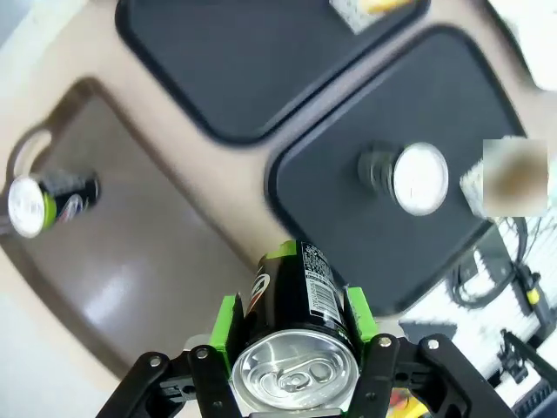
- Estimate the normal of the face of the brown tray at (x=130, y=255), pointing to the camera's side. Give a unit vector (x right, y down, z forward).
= x=0.04, y=0.21, z=-0.98
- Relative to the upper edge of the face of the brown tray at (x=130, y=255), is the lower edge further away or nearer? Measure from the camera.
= further away
